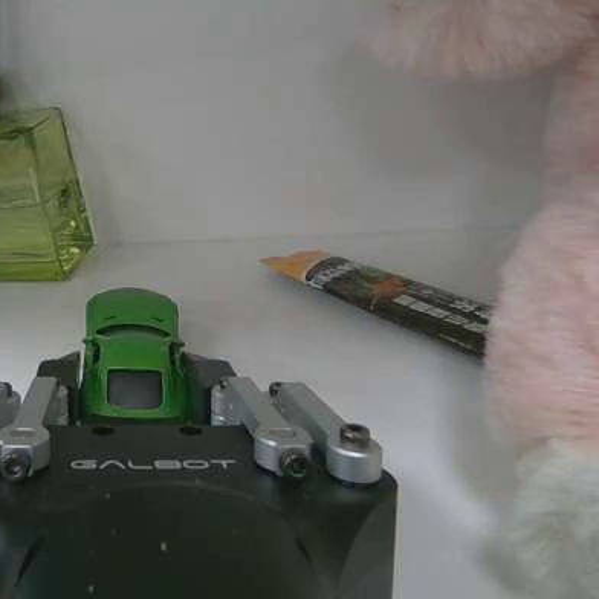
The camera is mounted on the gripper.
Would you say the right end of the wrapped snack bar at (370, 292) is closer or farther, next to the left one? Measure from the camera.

Closer

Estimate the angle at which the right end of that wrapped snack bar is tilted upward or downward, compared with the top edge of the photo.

21 degrees downward

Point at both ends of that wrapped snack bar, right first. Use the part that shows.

(491, 338) and (265, 253)

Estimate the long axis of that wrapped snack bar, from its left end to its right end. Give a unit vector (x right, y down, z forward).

x=0.74, y=0.33, z=-0.58

